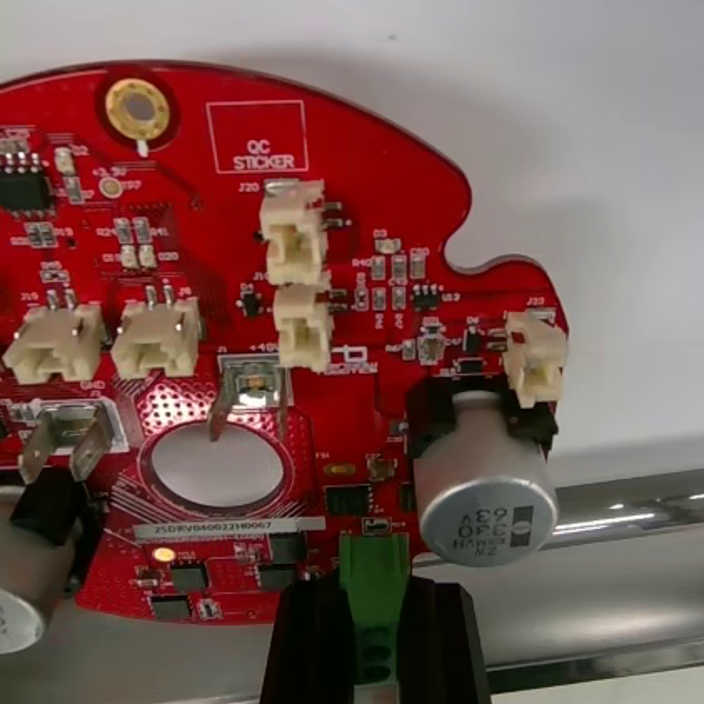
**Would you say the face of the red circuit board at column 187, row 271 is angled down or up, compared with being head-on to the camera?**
Down

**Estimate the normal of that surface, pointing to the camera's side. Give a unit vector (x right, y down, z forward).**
[0.04, 0.58, -0.82]

